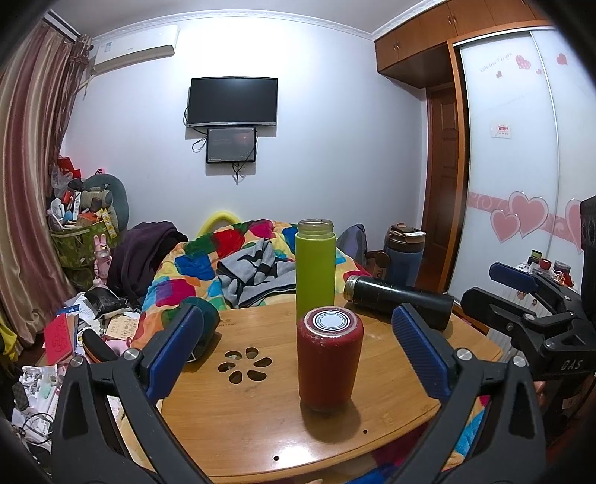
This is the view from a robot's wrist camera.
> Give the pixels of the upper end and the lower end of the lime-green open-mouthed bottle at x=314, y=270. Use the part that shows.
x=316, y=219 and x=312, y=322
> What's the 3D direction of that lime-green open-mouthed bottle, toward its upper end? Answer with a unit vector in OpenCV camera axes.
(0.01, -0.96, -0.26)
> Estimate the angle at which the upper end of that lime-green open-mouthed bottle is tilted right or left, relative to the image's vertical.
2 degrees right
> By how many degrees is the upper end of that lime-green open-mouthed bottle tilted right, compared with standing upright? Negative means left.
1
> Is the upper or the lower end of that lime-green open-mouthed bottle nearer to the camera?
the upper end
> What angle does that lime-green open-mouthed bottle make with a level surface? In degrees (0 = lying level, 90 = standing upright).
89 degrees
